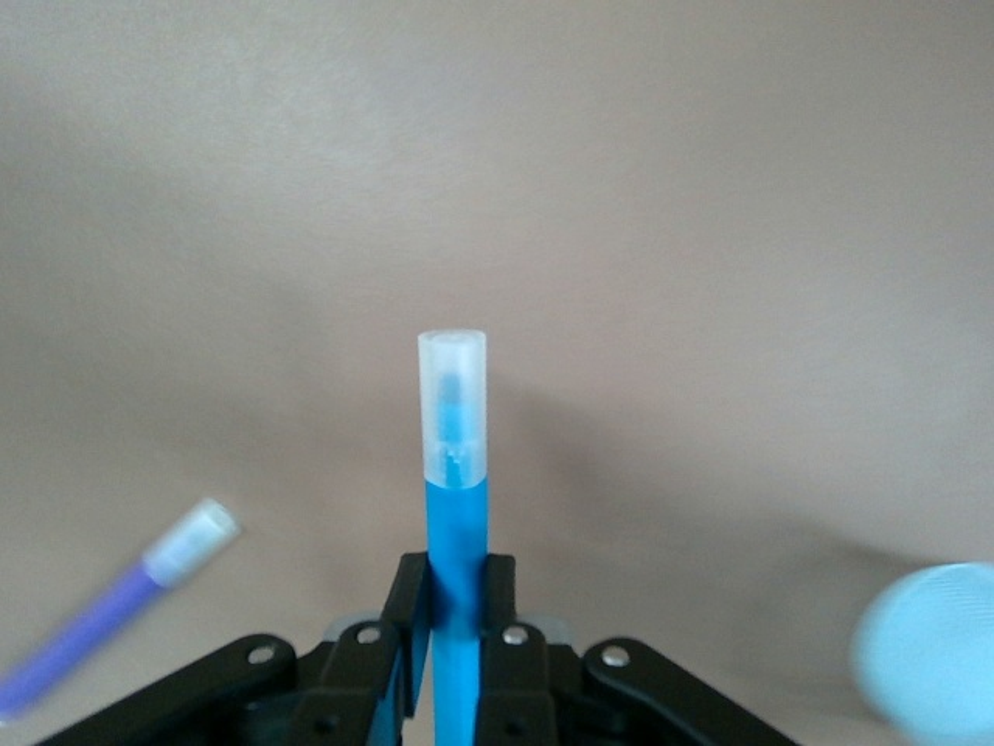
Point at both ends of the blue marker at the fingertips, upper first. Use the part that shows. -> [453, 330] and [459, 745]
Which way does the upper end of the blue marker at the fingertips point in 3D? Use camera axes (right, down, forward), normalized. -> [0.00, -0.99, -0.15]
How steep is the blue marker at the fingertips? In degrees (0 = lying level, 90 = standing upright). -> 2 degrees
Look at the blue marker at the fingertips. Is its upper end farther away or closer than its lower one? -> closer
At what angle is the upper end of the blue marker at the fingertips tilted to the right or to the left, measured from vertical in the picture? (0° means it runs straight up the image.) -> 1 degree left
